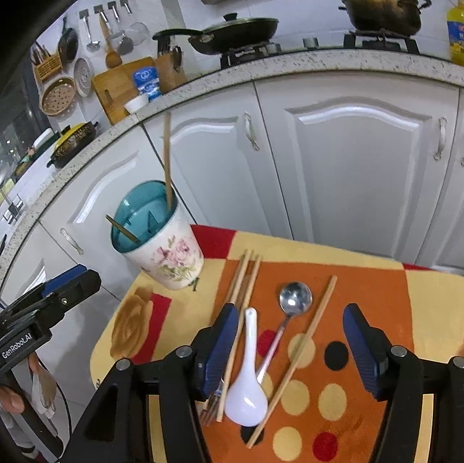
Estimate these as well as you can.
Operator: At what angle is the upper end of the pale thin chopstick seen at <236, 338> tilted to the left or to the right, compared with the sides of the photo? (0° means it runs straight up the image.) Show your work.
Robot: Ends: upper <259, 254>; lower <217, 421>
Result: to the right by 14 degrees
